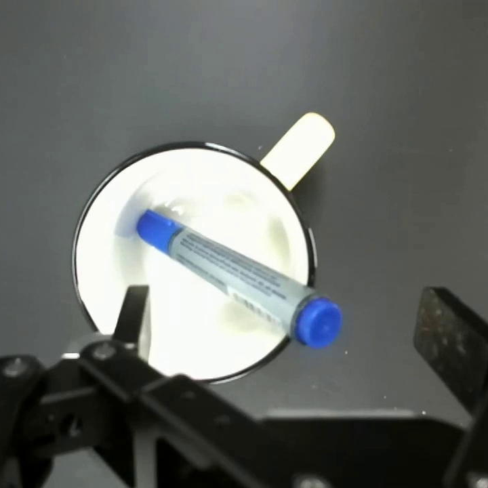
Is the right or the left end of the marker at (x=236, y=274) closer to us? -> Right.
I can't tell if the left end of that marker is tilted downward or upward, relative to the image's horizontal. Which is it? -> Up.
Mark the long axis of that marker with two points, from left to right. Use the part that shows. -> (x=140, y=216) and (x=337, y=334)
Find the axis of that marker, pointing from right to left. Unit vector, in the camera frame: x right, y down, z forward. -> (-0.61, -0.31, 0.73)
